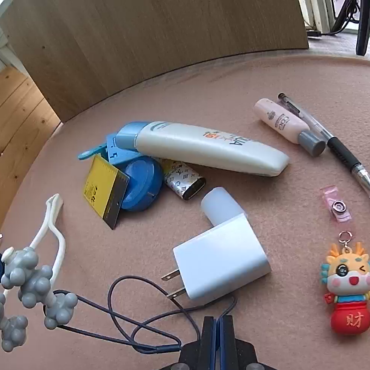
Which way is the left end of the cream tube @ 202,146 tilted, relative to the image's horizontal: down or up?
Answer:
Up
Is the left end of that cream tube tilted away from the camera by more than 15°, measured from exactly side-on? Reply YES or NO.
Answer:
YES
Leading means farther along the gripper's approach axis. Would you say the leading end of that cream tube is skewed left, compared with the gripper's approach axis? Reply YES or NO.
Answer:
YES
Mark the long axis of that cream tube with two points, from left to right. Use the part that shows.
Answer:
116,134 and 286,168
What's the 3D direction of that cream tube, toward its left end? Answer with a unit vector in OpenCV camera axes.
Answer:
[-0.83, -0.25, 0.49]
